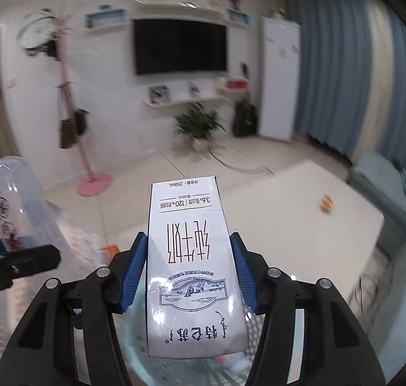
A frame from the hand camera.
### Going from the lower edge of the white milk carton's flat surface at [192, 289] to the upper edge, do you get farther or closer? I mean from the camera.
farther

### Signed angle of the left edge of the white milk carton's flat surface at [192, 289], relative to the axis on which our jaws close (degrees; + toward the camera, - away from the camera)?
-4

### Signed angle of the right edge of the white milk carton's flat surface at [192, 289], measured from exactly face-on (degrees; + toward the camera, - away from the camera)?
3

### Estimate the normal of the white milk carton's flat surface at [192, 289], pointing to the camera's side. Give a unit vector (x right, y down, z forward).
x=-0.02, y=-0.72, z=-0.70

